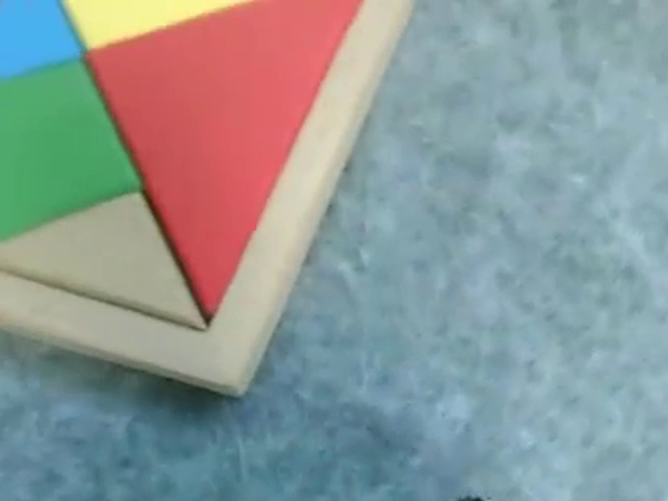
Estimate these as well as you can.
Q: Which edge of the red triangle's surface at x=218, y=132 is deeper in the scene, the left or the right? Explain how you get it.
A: Normal (right, down, forward): [-0.08, -0.44, -0.89]
Result: left
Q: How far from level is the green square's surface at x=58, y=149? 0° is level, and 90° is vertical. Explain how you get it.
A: Normal (right, down, forward): [-0.07, -0.43, -0.90]
Up: [-0.10, -0.45, -0.89]
Result: 2 degrees
